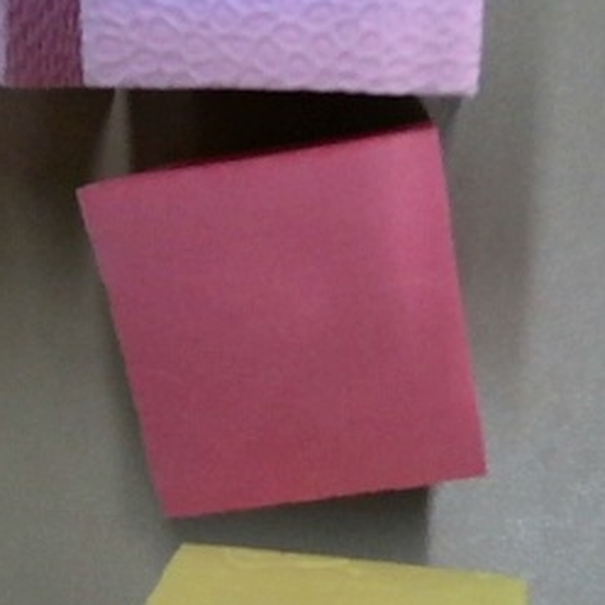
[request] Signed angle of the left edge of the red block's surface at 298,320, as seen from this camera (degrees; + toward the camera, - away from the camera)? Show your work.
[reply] Normal (right, down, forward): x=-0.10, y=0.25, z=-0.96
Result: -6
